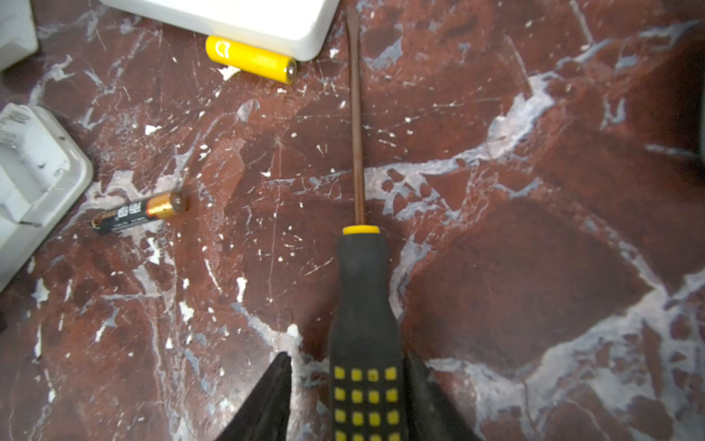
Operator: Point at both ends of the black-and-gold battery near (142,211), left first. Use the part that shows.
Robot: (92,228) and (184,198)
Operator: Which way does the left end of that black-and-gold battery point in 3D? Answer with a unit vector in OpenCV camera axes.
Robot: x=-0.96, y=0.26, z=0.05
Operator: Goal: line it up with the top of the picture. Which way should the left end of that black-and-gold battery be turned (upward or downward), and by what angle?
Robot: turn it up by 18 deg
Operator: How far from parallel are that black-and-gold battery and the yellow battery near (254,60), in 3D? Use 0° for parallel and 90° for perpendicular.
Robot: 36 deg
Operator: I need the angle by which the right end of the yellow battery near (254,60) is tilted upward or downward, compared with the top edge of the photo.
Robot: down by 18 deg
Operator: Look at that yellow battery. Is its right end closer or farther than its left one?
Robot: closer
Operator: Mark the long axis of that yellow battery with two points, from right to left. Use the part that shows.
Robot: (296,74) and (206,45)
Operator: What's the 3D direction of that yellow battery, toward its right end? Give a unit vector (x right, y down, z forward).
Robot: x=0.93, y=0.36, z=-0.12
